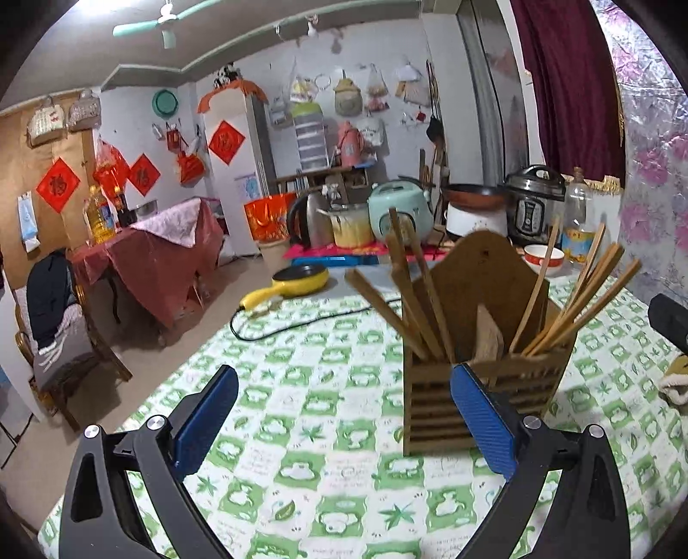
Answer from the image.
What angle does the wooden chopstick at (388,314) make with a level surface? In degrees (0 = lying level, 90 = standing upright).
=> 56 degrees
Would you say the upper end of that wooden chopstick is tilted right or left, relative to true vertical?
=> left
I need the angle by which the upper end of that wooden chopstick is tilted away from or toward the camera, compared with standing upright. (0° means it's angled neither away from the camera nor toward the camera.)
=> 20 degrees toward
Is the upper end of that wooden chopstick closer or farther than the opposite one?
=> closer
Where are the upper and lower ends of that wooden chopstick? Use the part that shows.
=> (347,270) and (429,359)
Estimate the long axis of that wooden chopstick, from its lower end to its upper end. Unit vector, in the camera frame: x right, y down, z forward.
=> [-0.61, -0.63, -0.48]
